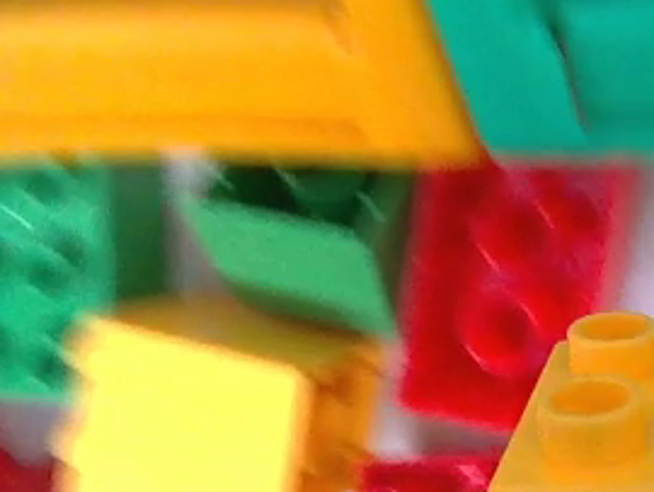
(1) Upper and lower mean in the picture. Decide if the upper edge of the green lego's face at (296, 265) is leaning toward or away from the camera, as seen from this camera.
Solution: Toward
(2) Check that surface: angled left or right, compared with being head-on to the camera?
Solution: Left
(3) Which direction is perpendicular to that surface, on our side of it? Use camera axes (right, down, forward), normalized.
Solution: [-0.45, 0.72, -0.53]
